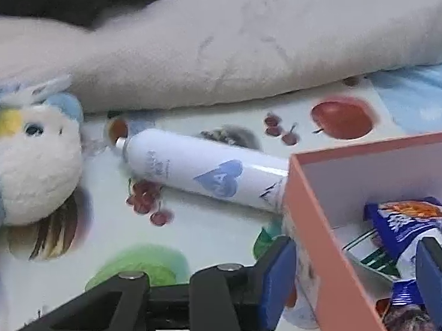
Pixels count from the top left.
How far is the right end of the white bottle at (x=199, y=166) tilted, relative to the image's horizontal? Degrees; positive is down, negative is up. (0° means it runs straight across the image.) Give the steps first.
Ends: right (x=285, y=187); left (x=115, y=145)
Result: 14

